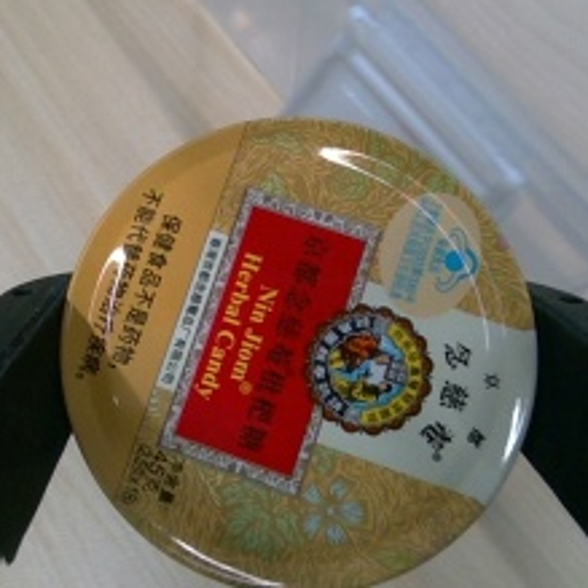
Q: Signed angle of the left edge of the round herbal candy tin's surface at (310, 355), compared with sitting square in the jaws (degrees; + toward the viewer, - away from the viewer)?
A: -4
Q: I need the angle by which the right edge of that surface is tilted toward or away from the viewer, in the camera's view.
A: 4° away
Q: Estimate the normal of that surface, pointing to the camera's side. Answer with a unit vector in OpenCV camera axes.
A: [0.05, -0.11, -0.99]
